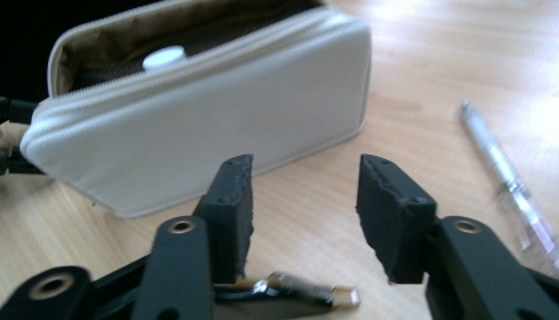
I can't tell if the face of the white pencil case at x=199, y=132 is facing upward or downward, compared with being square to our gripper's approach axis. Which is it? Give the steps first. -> Normal (right, down, forward): [0.35, 0.75, -0.57]
Fingers: [0.00, -0.31, 0.95]
Result: Down.
